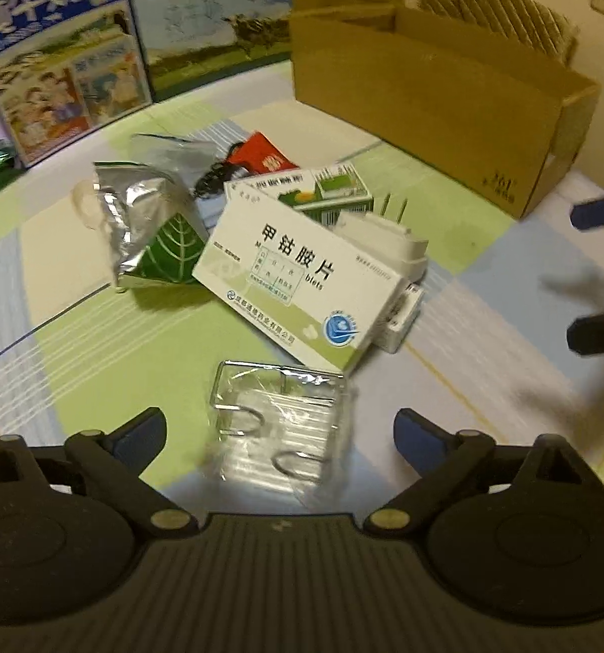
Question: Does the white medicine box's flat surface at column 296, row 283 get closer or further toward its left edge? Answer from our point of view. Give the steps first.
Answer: Normal (right, down, forward): (-0.37, -0.01, -0.93)
Result: further

